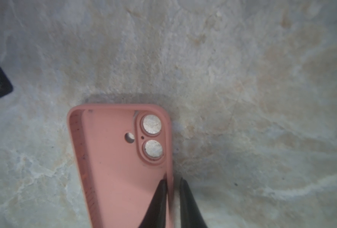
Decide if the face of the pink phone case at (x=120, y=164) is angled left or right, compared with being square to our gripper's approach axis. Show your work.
Normal (right, down, forward): x=-0.20, y=0.24, z=-0.95
Fingers: x=0.02, y=-0.45, z=0.89
Result: Left.

